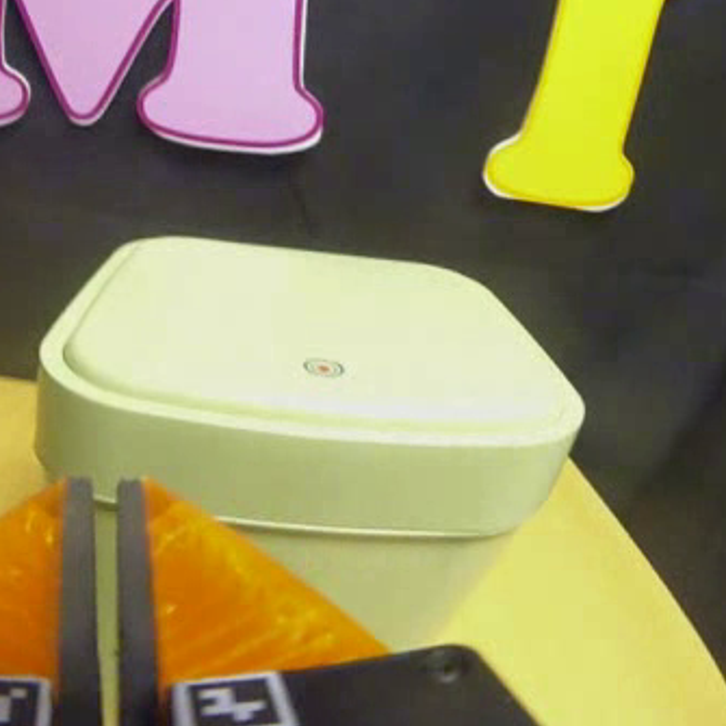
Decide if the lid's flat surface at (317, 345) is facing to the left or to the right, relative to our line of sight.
right

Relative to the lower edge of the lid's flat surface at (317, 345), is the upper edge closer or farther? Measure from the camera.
farther

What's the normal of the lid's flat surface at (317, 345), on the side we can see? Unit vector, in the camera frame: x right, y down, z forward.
[0.20, -0.88, -0.43]

